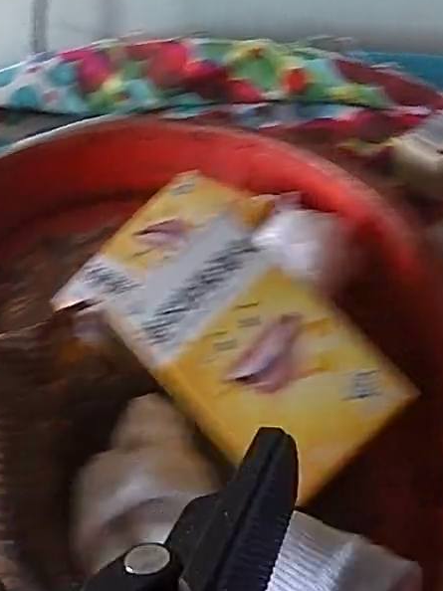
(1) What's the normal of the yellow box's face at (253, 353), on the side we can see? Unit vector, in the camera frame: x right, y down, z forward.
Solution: (-0.19, -0.19, -0.96)
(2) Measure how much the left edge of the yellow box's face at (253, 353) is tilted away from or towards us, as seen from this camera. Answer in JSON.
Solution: {"direction": "away", "degrees": 8}
